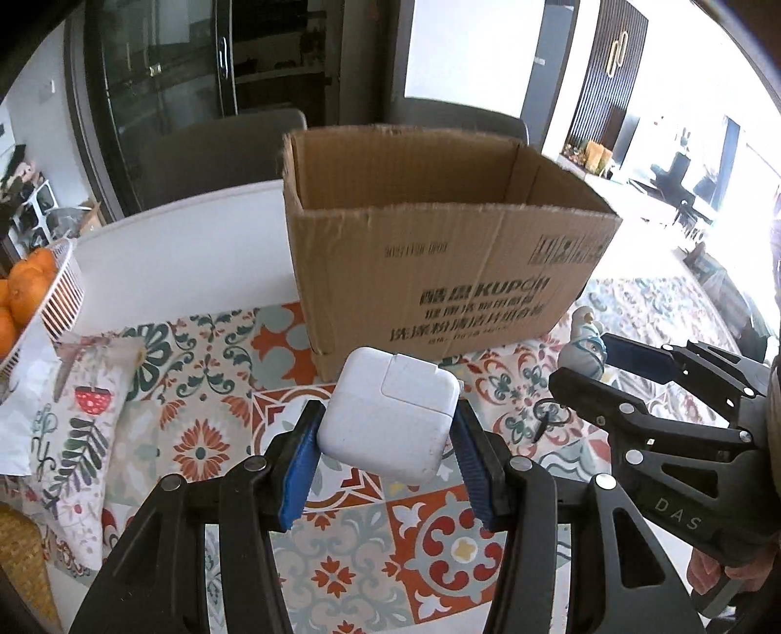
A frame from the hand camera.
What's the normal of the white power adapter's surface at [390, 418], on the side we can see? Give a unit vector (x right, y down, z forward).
[0.03, -0.48, -0.87]
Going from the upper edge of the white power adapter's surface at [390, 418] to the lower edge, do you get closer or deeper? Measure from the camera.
closer
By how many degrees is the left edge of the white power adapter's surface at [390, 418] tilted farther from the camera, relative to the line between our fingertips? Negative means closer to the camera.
-1
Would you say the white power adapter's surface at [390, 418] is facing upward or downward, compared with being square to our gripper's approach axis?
up
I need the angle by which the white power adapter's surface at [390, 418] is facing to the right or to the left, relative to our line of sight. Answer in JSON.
{"direction": "right", "degrees": 2}
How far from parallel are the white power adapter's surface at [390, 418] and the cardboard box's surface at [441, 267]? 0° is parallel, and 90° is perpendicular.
81 degrees
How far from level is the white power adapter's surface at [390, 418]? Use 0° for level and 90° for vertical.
10 degrees
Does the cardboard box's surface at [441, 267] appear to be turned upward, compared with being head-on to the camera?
no
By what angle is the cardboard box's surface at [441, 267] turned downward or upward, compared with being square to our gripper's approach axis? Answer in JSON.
{"direction": "down", "degrees": 40}
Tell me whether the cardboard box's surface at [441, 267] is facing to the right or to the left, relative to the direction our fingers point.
right
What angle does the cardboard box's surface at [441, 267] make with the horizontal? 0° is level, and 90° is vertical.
90 degrees
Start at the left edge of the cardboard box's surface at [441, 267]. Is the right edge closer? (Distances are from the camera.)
no
